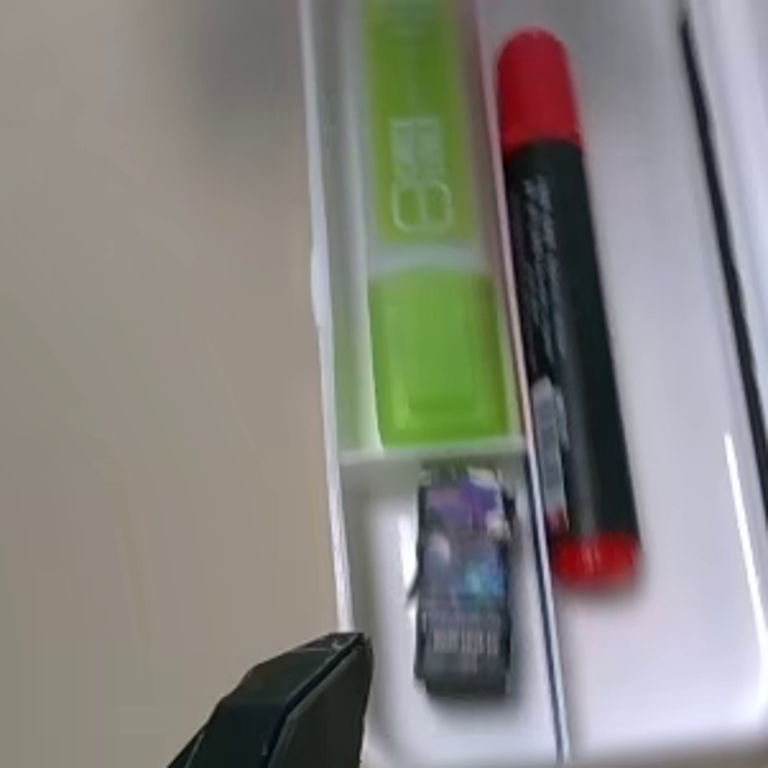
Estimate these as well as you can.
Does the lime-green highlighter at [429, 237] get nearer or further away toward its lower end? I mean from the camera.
nearer
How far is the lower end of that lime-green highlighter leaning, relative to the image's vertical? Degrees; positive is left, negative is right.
-5
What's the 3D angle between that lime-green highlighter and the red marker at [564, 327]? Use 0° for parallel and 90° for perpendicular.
1°
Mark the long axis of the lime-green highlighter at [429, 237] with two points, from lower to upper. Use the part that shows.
[445, 444] and [409, 0]
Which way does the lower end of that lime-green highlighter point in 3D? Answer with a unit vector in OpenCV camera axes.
[0.04, 0.88, -0.47]
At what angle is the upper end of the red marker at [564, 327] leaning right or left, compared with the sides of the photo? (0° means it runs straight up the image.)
8° left
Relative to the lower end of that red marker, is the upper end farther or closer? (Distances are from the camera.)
farther
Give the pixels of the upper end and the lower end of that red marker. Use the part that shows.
[524, 31] and [599, 587]
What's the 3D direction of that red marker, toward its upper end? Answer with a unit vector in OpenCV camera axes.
[-0.06, -0.88, 0.47]
